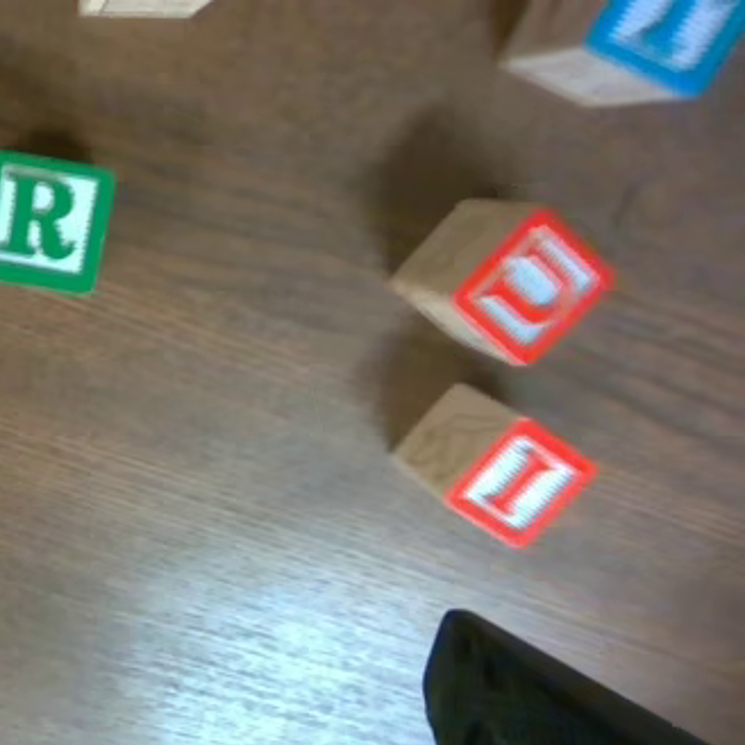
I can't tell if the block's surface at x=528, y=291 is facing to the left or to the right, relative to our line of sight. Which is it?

right

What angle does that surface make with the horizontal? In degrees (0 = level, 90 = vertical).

2 degrees

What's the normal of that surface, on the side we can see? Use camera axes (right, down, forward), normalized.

x=0.39, y=0.30, z=-0.87

